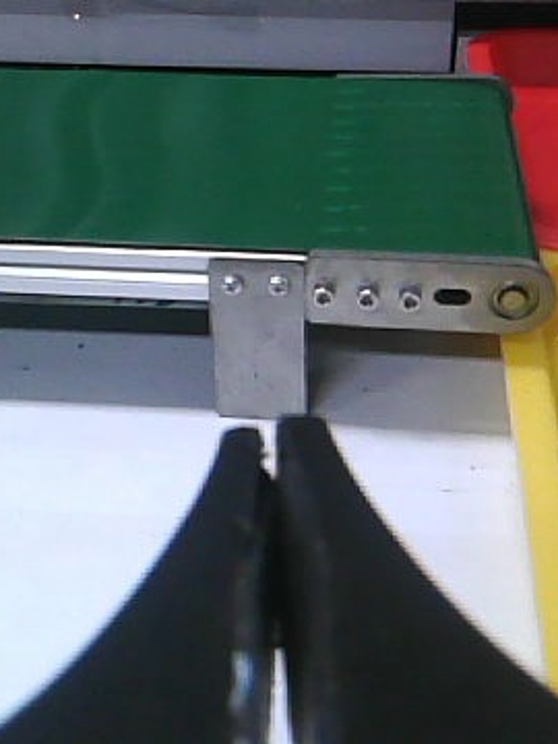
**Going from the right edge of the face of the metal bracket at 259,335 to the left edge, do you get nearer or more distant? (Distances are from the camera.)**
more distant

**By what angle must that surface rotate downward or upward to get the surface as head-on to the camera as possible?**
turn it 37 degrees up

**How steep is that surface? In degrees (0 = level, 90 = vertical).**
90 degrees

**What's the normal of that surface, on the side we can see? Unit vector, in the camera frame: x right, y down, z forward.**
[-0.12, 0.62, -0.77]

